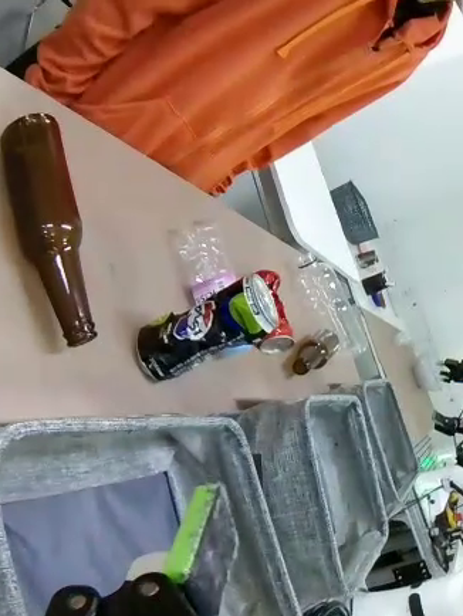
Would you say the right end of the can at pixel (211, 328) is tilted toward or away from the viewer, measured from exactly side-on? Toward the viewer
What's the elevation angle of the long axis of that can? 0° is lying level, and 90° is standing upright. 82°
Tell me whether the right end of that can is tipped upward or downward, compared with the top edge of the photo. Upward
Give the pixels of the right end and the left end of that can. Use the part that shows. (284, 296) and (139, 362)
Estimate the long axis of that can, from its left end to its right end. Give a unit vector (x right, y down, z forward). x=0.88, y=-0.40, z=-0.27
